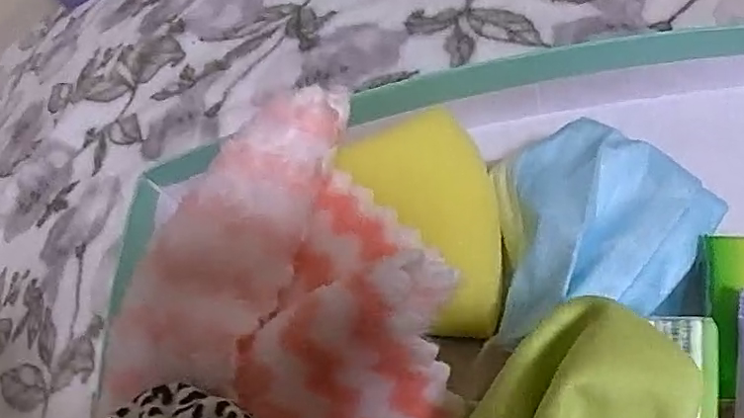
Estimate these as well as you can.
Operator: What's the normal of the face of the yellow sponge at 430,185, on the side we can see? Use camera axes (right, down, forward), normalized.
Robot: [-0.24, -0.59, -0.77]
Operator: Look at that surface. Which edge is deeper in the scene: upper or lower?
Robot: Upper
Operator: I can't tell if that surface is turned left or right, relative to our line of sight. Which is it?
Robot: Left
